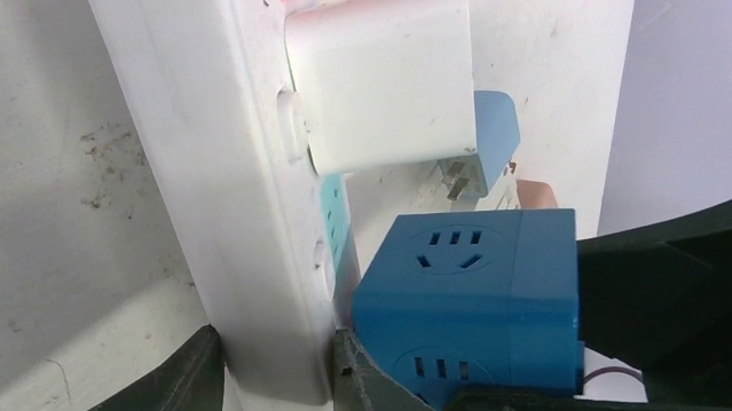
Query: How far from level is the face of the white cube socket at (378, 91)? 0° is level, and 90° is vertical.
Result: 49 degrees
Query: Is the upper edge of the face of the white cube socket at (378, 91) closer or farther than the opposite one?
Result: closer
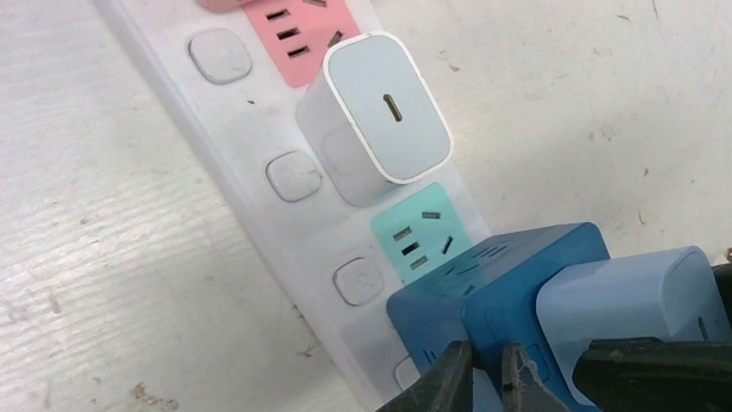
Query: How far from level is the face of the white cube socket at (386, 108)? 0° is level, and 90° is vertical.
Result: 6 degrees
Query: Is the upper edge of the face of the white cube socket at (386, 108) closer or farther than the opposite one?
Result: farther
